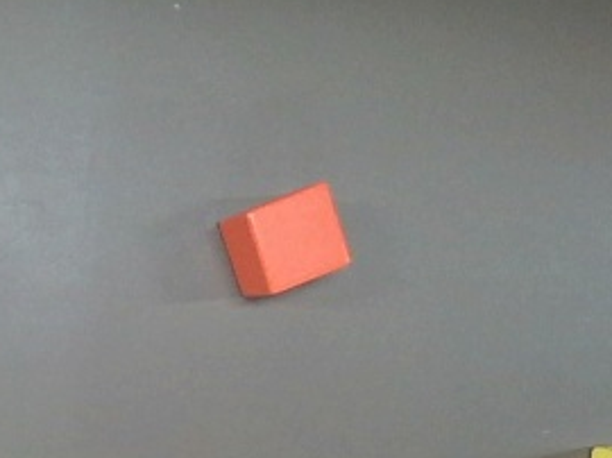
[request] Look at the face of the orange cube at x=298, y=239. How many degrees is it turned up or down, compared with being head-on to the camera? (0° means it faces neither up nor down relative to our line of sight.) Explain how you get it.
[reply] Normal (right, down, forward): x=0.42, y=-0.09, z=-0.90
Result: up by 5°
